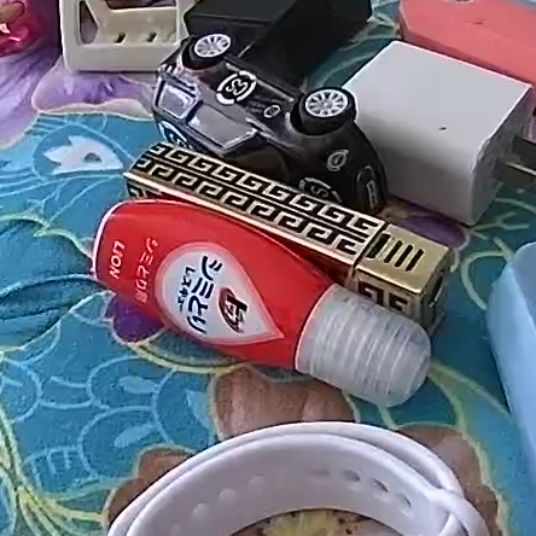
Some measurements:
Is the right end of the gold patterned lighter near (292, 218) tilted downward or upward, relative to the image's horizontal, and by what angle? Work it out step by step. Ends: right (448, 291); left (135, 151)
Result: down by 24°
